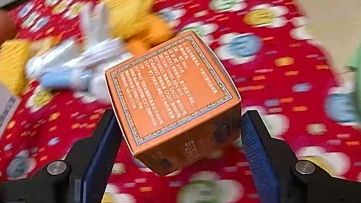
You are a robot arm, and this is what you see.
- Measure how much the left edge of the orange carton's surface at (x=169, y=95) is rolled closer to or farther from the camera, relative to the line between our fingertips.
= 11 degrees farther from the camera
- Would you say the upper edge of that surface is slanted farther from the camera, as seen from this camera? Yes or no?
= yes
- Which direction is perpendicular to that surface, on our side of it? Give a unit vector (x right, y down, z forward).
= x=-0.21, y=-0.44, z=-0.87
